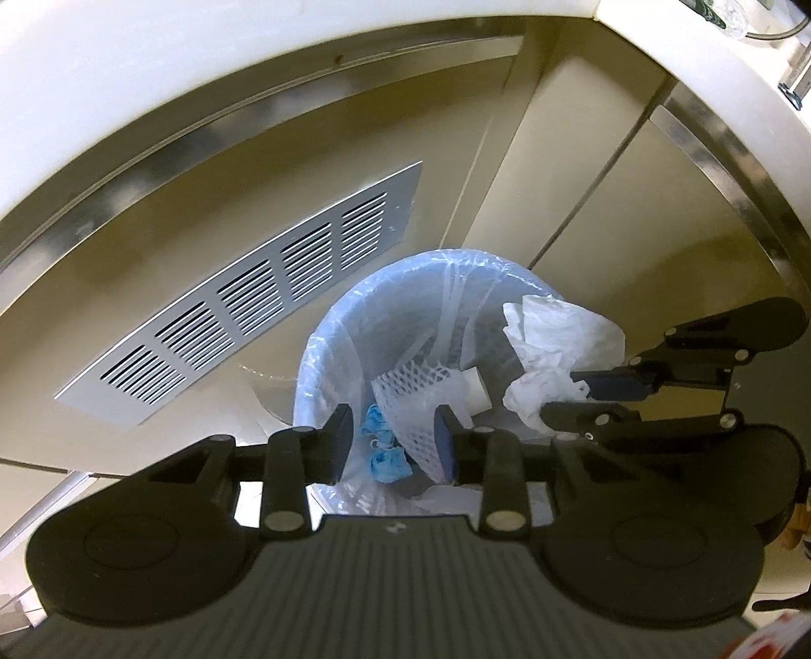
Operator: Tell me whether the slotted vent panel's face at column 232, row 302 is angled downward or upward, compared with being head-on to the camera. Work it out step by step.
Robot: Normal (right, down, forward): x=0.64, y=0.74, z=-0.20
Result: Downward
